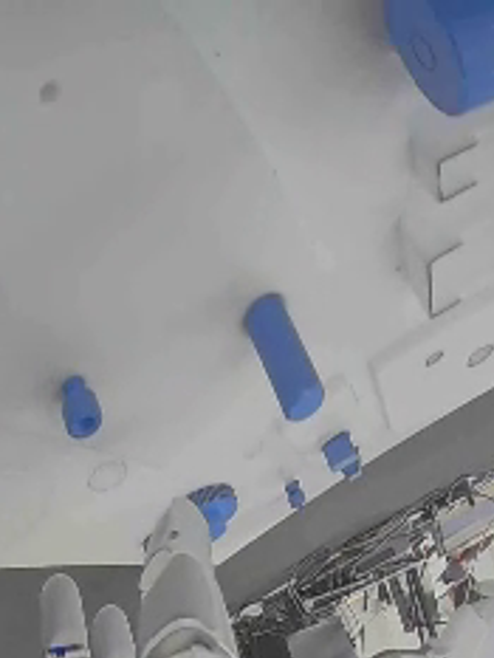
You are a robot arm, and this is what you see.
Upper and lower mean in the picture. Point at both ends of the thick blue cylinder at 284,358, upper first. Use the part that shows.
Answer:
256,300 and 309,415
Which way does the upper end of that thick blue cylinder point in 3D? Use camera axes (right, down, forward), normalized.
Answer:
x=-0.38, y=-0.70, z=0.60
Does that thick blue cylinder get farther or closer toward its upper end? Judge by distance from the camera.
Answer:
farther
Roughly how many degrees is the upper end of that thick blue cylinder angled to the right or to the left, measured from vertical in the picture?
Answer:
left by 25°
